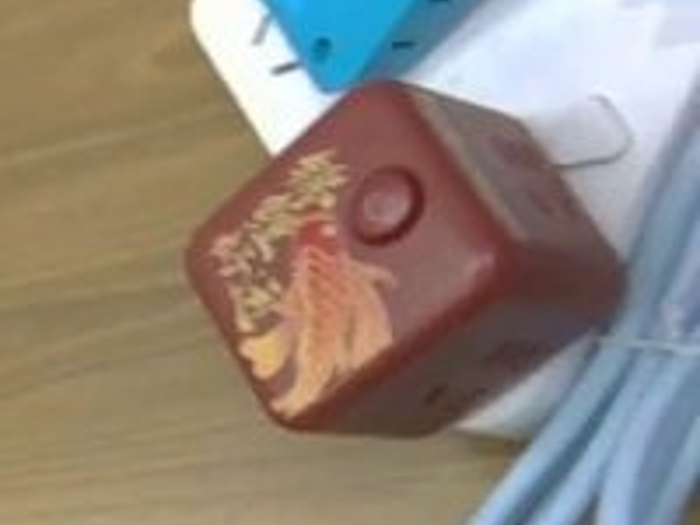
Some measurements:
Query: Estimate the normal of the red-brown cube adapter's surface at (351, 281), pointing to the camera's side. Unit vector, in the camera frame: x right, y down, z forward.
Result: x=-0.52, y=-0.14, z=-0.84
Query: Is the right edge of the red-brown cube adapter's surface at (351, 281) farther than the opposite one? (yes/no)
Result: no
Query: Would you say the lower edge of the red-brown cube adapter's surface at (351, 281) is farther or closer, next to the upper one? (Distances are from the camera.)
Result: closer
